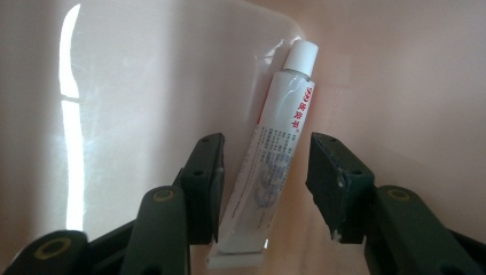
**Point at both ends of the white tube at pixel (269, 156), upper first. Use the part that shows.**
(308, 42) and (229, 274)

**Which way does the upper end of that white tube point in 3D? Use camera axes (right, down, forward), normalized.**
[0.30, -0.94, -0.15]

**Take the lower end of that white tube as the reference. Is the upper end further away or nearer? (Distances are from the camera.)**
Nearer

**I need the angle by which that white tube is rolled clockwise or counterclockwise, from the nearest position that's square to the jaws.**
18° clockwise

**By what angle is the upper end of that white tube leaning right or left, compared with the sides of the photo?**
19° right

